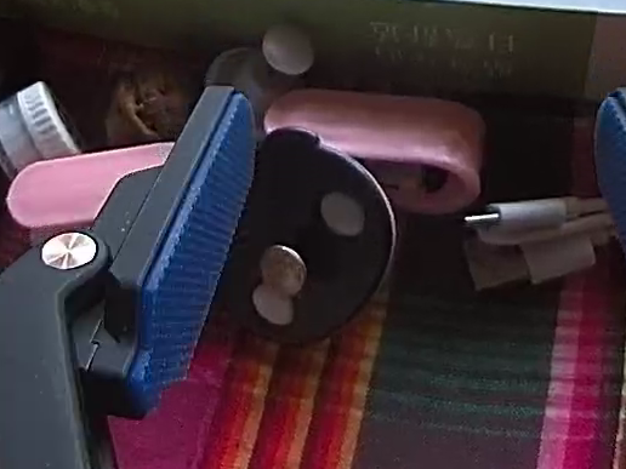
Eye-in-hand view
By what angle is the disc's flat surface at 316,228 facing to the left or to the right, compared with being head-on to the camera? 20 deg to the left
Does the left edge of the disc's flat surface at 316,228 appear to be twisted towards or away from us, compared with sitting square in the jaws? away from us
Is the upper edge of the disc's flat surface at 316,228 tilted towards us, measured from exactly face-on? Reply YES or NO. YES
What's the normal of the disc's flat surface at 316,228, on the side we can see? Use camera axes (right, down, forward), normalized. (-0.34, 0.20, -0.92)
